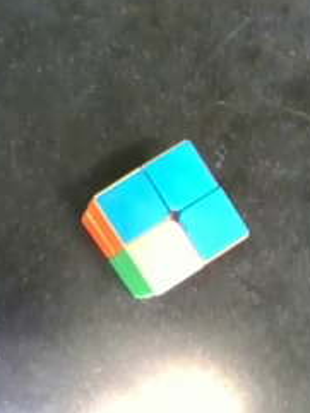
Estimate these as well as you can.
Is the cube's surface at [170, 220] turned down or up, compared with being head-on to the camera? up
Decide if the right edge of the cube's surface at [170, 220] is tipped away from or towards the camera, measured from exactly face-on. away from the camera
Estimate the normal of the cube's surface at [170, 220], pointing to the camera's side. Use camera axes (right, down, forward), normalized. [0.22, -0.20, -0.96]
